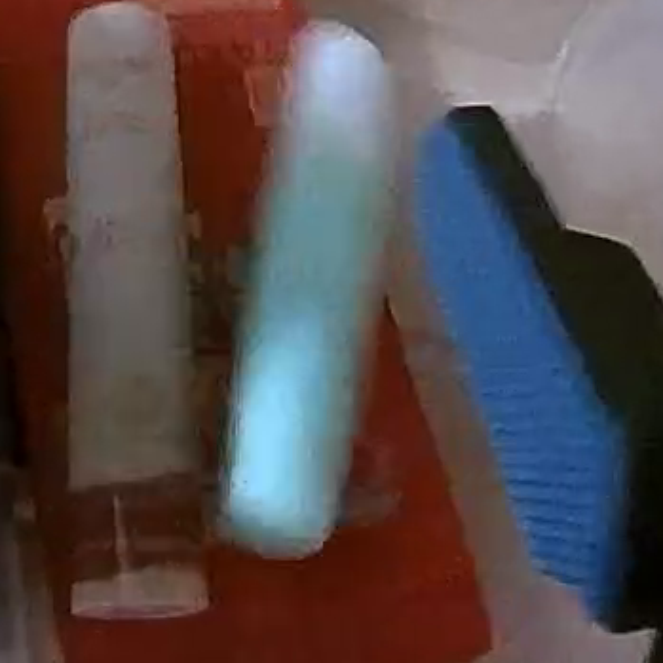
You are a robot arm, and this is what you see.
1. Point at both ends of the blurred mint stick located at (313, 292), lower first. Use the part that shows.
(267, 557) and (349, 23)
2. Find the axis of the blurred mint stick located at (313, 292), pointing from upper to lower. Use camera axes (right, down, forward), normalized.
x=-0.11, y=0.86, z=-0.50
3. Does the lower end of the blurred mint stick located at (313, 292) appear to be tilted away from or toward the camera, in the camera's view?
toward the camera
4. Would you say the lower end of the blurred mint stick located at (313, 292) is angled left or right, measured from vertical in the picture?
left
